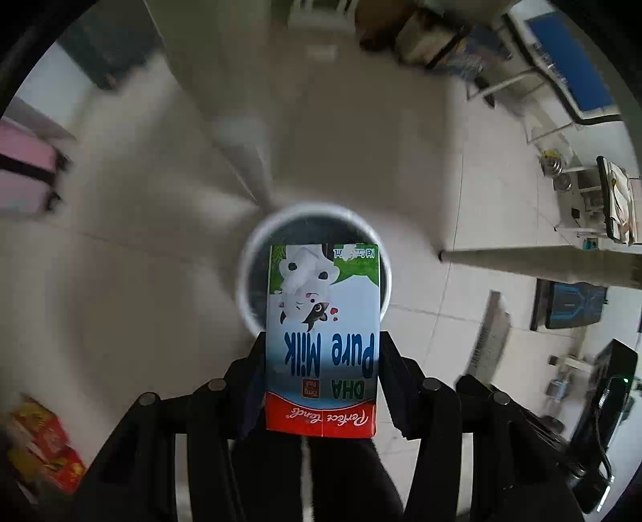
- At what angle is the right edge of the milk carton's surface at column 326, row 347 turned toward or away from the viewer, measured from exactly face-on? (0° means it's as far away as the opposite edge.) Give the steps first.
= Normal (right, down, forward): [-0.05, -0.23, -0.97]
Result: 2 degrees toward.
